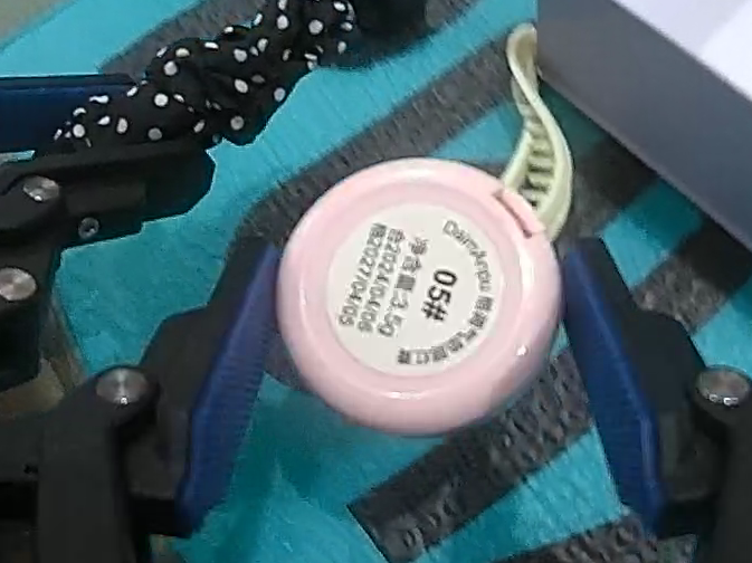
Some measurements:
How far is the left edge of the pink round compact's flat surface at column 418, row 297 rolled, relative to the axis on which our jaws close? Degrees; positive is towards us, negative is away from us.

-9

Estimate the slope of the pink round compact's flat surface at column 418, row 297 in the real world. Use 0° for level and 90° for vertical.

5 degrees

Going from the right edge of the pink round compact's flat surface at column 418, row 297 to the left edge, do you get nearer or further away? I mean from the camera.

Further away

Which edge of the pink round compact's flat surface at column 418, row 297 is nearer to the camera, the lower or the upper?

Lower

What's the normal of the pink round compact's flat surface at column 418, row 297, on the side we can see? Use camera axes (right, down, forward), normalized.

x=-0.21, y=-0.23, z=-0.95

